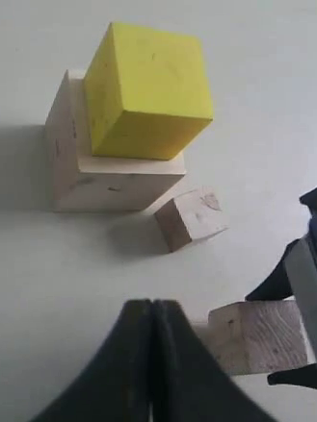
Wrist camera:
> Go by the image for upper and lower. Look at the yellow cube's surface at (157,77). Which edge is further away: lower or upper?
Upper
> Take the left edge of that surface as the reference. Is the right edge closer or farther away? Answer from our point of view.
Farther away
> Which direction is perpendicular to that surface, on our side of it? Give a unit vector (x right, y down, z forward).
[0.40, -0.34, -0.85]
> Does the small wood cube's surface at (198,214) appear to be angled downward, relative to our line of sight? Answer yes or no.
No
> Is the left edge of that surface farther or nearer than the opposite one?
Nearer
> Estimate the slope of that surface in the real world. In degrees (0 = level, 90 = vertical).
0°
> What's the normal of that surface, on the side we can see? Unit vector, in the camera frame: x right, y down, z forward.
[0.40, -0.33, -0.86]
